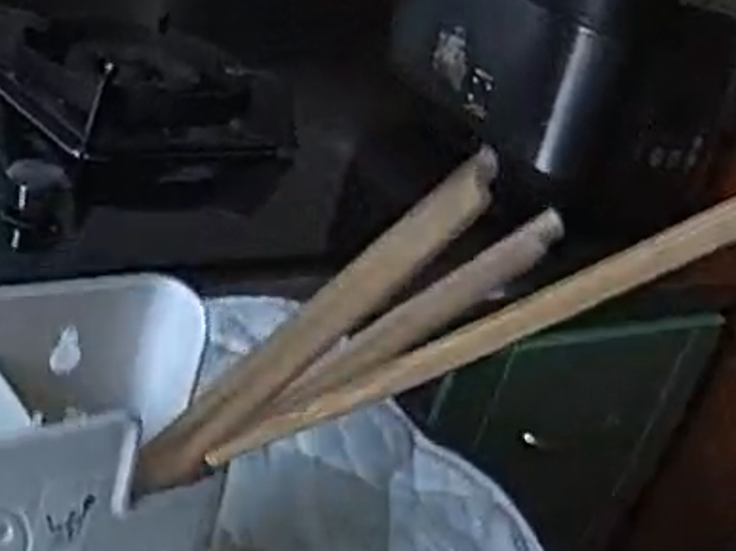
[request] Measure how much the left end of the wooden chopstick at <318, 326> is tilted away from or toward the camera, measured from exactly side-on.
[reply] 8° away from the camera
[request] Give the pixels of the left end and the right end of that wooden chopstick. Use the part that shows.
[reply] <131, 487> and <500, 162>
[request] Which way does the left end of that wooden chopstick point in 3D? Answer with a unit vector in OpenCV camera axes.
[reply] [-0.75, 0.66, 0.08]
